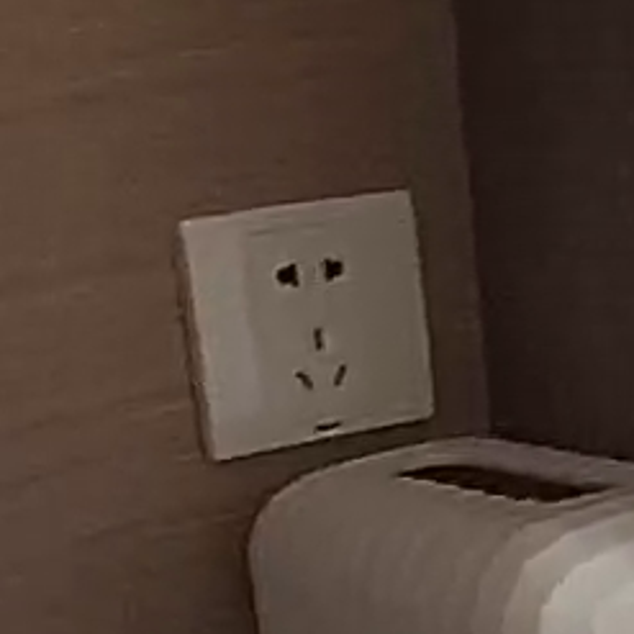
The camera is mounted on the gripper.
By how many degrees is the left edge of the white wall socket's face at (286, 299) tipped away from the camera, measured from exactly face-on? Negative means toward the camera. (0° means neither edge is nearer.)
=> -25
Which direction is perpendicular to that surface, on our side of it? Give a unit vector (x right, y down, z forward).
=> (0.45, -0.01, -0.89)
